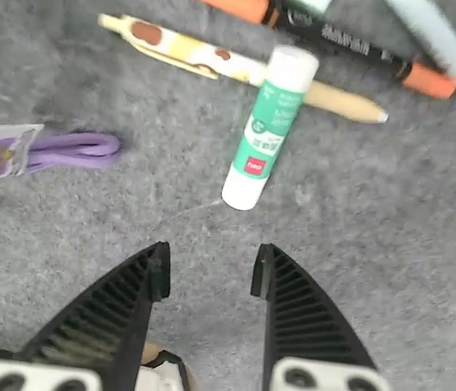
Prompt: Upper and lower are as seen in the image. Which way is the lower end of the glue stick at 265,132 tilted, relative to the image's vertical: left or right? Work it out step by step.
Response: Ends: lower 234,208; upper 300,48
Result: left

